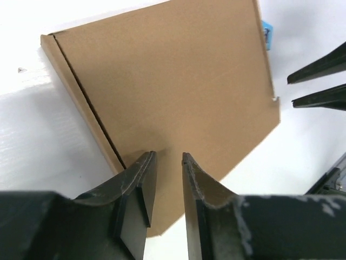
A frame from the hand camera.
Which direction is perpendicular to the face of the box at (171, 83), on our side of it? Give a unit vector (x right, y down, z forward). x=0.56, y=0.08, z=-0.83
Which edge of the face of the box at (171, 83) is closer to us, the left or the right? Left
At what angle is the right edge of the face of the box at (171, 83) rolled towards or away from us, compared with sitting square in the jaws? Away by 35°
